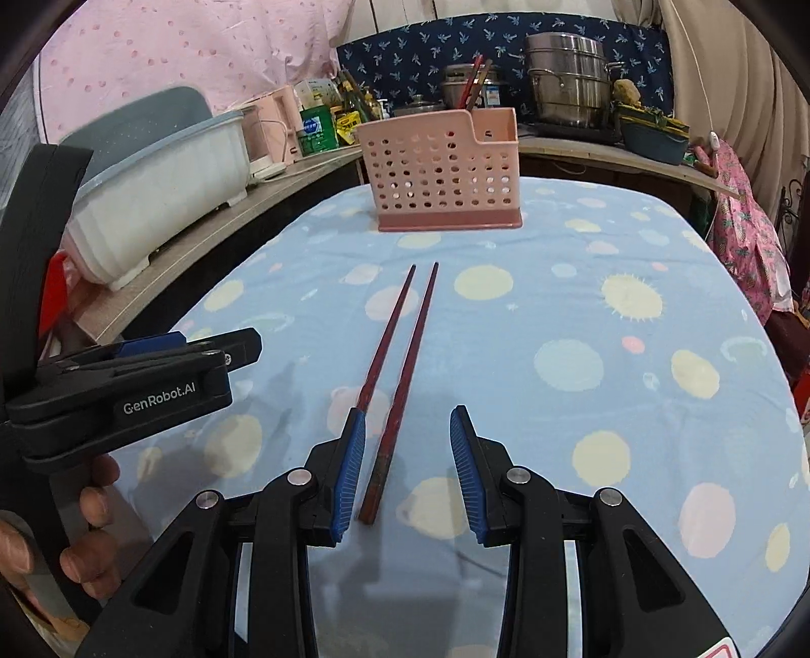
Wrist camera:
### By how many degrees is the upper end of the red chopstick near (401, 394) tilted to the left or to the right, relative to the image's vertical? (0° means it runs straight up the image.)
15° to the right

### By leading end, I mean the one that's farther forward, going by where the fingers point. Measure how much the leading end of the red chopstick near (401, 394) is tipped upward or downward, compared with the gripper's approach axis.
30° upward

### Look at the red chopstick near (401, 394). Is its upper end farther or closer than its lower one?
farther

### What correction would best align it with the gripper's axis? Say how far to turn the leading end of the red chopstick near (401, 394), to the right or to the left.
turn it 14° to the left

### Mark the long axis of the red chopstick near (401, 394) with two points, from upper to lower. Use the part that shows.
(436, 262) and (365, 524)

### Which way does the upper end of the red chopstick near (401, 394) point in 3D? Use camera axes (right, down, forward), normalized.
x=0.21, y=-0.66, z=0.72

